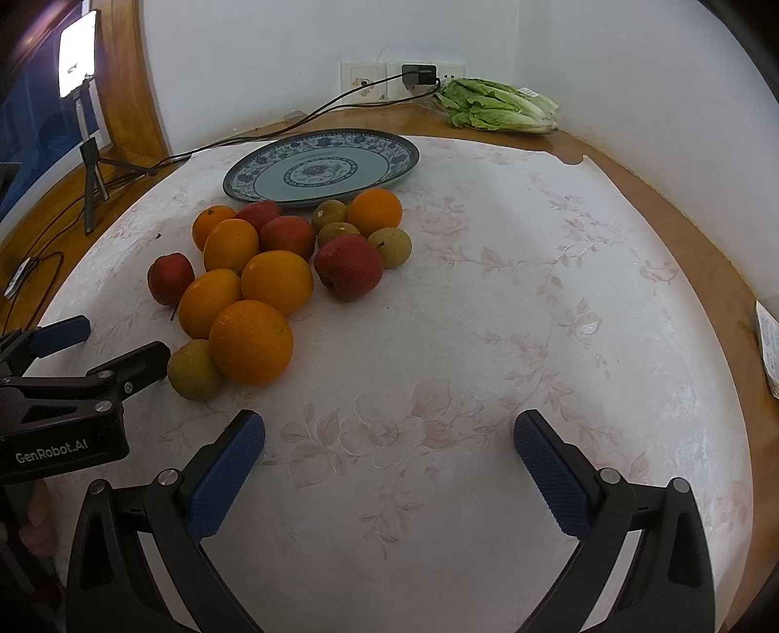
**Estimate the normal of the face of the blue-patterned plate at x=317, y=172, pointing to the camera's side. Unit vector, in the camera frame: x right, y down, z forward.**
x=0.01, y=-0.61, z=-0.80

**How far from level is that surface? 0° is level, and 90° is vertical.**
1 deg

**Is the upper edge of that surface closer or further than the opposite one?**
Further

